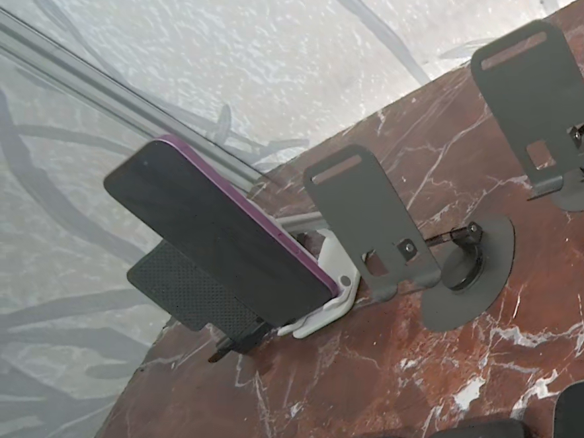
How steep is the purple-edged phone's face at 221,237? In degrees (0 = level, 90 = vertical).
72 deg
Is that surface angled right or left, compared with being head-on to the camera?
Left
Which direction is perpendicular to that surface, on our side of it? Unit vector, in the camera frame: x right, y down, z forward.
[-0.49, 0.52, -0.69]
